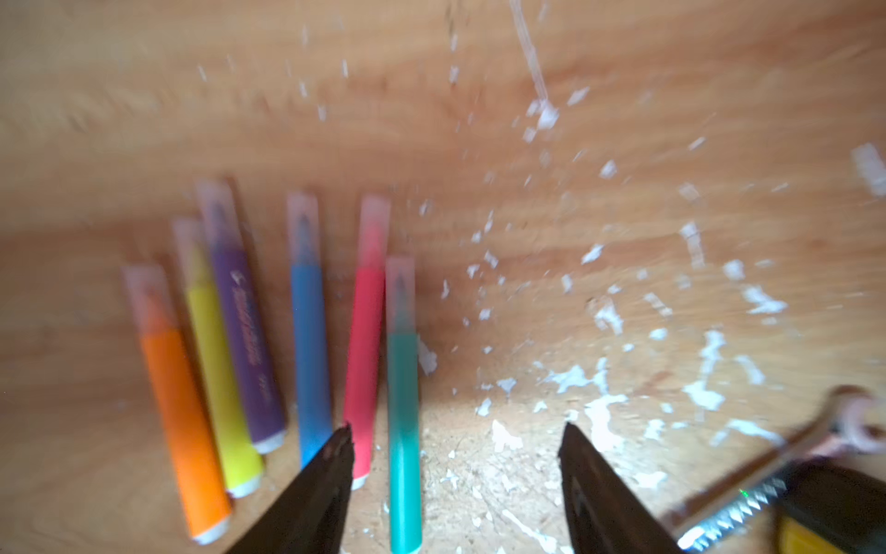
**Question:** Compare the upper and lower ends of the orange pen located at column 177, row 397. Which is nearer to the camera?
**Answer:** Lower

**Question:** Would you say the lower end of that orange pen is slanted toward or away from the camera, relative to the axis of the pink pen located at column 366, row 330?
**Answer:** Toward

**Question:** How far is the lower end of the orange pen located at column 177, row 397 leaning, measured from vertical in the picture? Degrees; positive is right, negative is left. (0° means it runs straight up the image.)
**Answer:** 15

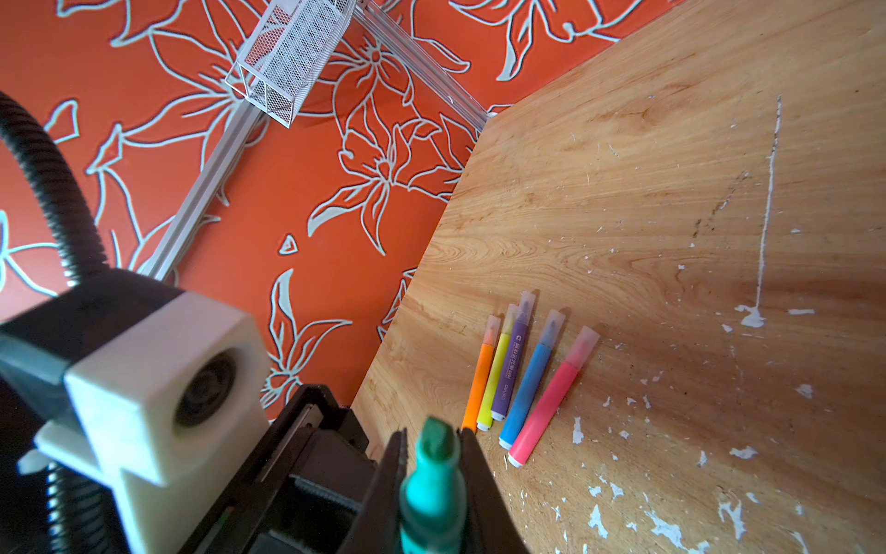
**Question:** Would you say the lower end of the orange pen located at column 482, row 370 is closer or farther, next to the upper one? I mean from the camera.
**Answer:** Closer

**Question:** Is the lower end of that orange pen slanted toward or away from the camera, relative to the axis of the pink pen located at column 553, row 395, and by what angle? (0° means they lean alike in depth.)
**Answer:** 23° toward

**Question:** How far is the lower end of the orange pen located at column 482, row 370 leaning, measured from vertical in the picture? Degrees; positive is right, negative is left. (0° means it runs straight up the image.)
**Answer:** -14

